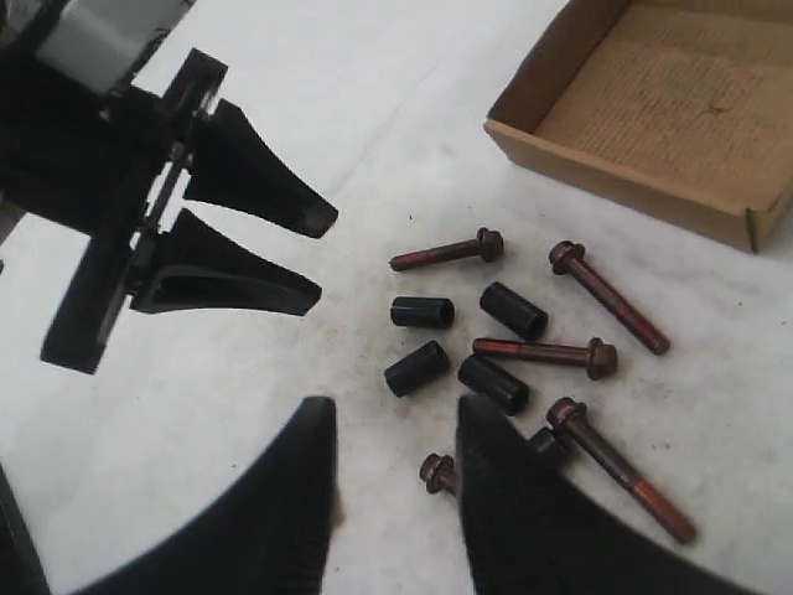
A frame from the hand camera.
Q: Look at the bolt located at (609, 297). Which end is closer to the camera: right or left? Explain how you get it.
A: Ends: left (555, 247); right (666, 351)
Axis, right to left (right, down, forward): x=-0.50, y=-0.66, z=0.56
Result: right
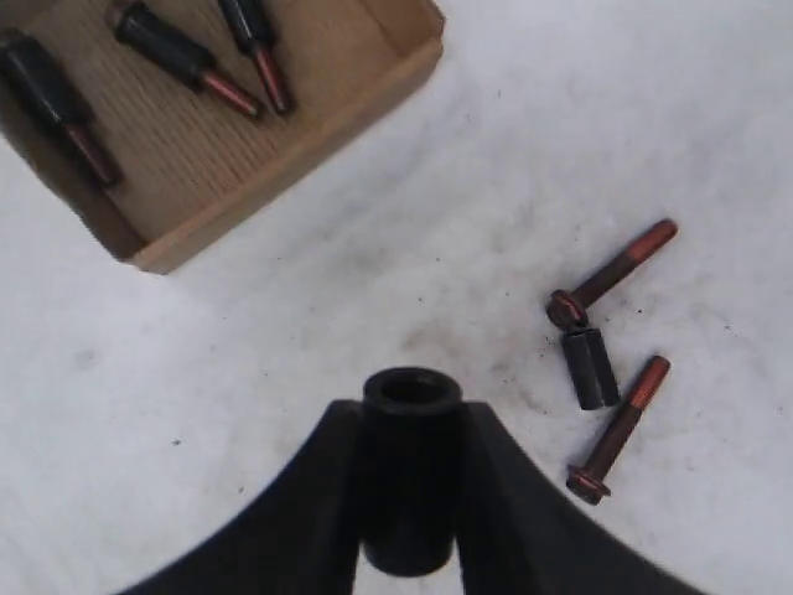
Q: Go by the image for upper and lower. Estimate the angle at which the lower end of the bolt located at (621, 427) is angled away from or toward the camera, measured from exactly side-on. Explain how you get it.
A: Ends: lower (579, 497); upper (662, 358)
Axis, upper to lower (right, down, forward): x=-0.58, y=0.80, z=-0.16
Result: toward by 11 degrees
